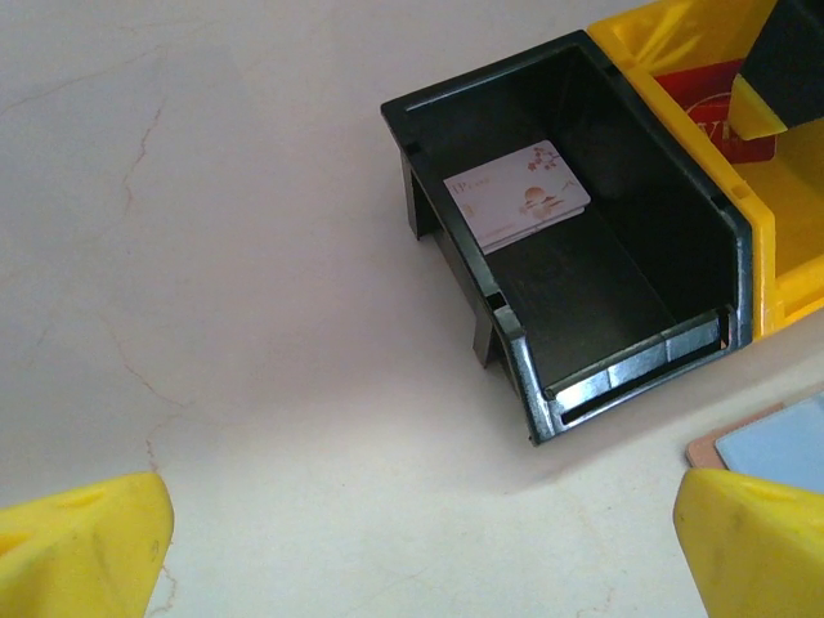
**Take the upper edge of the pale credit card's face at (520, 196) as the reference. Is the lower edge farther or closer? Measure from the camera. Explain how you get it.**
Normal (right, down, forward): [-0.05, -0.34, -0.94]
Result: Closer.

